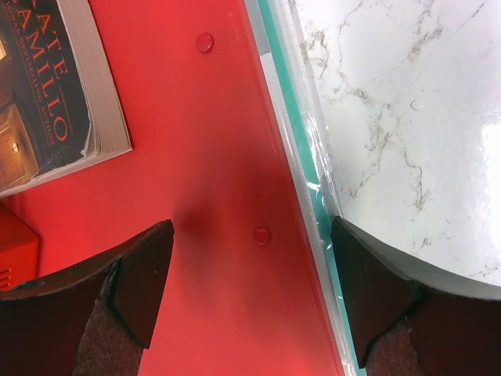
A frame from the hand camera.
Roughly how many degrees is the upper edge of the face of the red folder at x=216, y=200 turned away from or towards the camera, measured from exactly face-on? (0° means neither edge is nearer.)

towards by 14 degrees

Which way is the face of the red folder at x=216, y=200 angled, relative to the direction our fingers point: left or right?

left

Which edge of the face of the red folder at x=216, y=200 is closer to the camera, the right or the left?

right

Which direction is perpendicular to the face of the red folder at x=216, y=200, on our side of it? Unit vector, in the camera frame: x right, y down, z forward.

(-0.33, 0.18, -0.93)

